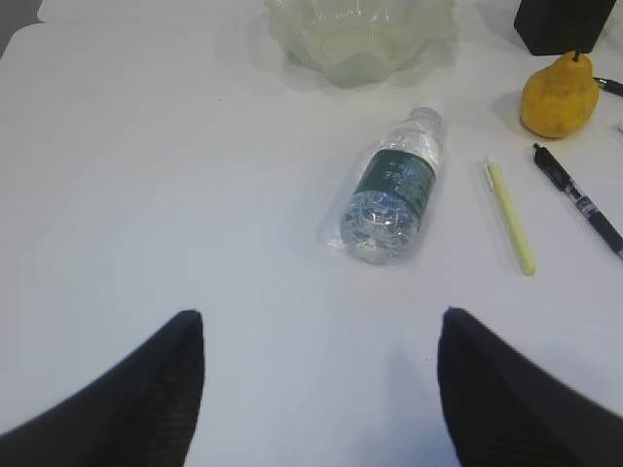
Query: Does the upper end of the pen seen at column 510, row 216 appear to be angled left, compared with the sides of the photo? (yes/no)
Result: yes
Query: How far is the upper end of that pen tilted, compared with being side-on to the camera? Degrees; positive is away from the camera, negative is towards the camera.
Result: 34
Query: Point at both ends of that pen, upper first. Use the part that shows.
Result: column 488, row 159 and column 532, row 275
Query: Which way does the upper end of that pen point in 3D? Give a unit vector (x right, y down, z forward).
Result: (-0.05, -0.81, 0.58)
